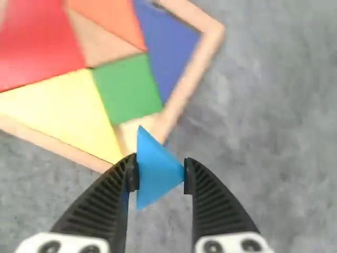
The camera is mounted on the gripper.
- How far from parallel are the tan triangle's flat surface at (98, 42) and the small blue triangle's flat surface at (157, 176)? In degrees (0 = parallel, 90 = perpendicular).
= 9°
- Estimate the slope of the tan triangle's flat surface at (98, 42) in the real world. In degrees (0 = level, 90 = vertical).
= 3°
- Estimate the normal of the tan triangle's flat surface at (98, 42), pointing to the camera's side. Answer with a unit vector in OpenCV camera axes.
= [0.09, 0.26, -0.96]
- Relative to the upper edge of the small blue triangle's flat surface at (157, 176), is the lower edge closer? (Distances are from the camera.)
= No
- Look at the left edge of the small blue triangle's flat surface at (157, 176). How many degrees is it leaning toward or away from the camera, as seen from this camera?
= 5° away
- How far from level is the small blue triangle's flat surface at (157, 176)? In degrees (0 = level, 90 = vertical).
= 12°
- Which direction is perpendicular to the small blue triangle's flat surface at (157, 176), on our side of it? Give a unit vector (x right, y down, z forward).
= [-0.04, 0.16, -0.99]
